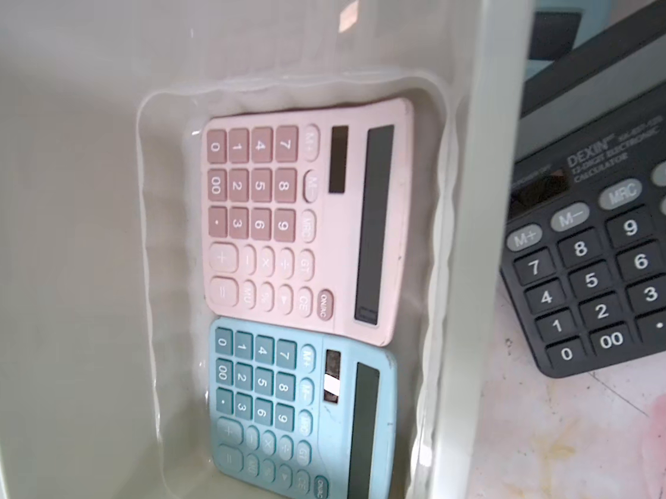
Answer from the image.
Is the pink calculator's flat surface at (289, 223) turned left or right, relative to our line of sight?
left
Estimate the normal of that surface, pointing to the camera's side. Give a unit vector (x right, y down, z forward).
(-0.37, 0.02, -0.93)
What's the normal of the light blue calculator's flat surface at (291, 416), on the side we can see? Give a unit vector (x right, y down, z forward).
(-0.38, 0.02, -0.93)
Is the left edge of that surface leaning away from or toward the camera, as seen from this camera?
away from the camera
